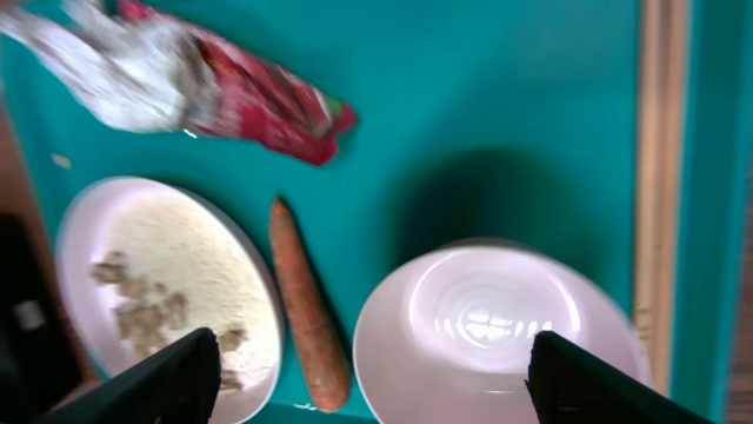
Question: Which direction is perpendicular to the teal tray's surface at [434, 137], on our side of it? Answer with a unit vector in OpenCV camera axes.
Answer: (-0.30, 0.24, -0.92)

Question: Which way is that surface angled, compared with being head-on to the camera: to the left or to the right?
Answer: Left

